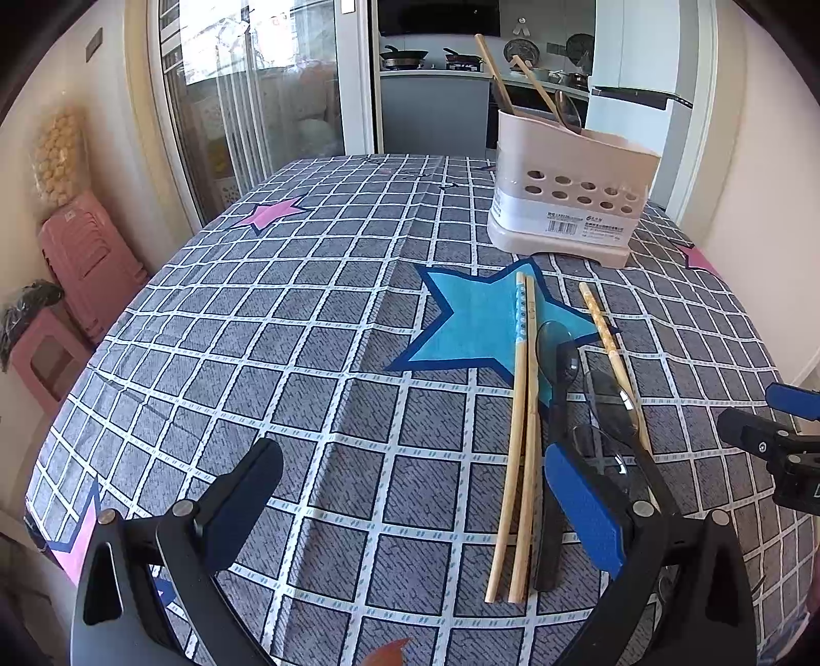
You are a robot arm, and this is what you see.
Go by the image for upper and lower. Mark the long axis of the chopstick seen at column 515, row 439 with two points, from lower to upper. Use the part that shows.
column 488, row 602 and column 521, row 272
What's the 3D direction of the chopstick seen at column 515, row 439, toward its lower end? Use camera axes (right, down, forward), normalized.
[-0.25, 0.71, -0.65]
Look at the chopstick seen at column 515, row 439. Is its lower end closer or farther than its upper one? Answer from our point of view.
Closer
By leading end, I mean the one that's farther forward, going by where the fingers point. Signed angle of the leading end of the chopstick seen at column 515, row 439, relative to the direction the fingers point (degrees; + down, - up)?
-35
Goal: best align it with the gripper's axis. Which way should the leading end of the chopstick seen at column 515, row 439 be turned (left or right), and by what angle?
Turn it left by 17 deg
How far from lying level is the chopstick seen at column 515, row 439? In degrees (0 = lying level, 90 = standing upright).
1 deg
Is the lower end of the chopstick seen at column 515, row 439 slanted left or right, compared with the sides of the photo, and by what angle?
Left by 6 deg
